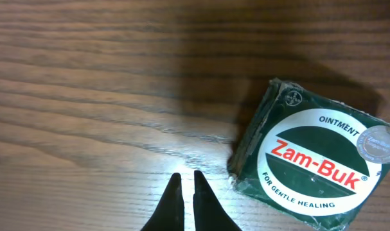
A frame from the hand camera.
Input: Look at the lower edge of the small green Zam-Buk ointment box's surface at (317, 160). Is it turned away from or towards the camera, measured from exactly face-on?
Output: away
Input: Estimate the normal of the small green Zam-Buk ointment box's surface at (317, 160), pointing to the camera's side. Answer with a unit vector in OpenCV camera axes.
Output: (-0.08, 0.14, -0.99)
